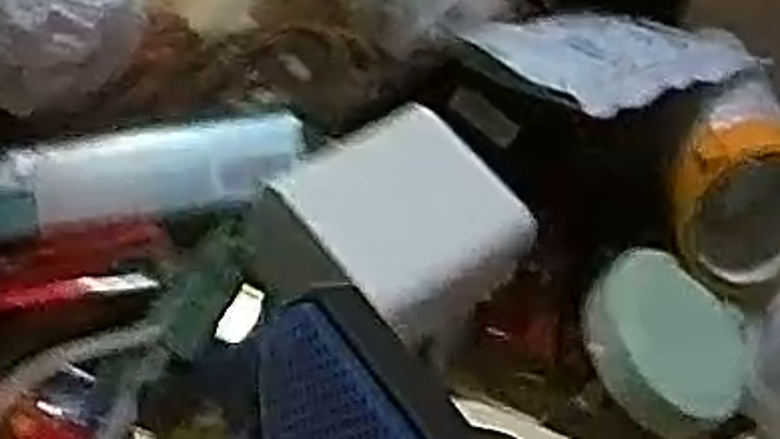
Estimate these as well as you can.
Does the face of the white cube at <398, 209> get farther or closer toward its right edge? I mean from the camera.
Farther
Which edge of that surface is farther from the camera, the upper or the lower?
Upper
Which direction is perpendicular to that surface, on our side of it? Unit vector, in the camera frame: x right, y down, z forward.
(0.32, -0.59, -0.74)
